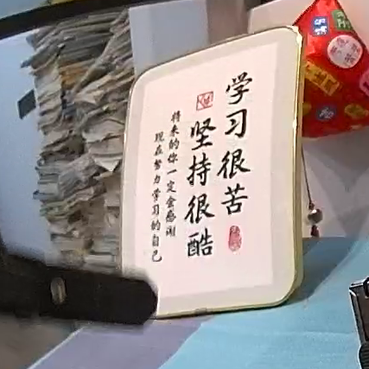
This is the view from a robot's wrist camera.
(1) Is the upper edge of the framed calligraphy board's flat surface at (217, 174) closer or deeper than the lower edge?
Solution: deeper
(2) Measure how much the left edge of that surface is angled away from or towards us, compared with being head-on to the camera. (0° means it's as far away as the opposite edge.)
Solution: away by 34 degrees
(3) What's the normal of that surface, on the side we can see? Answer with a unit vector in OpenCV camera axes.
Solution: (-0.60, -0.19, -0.78)
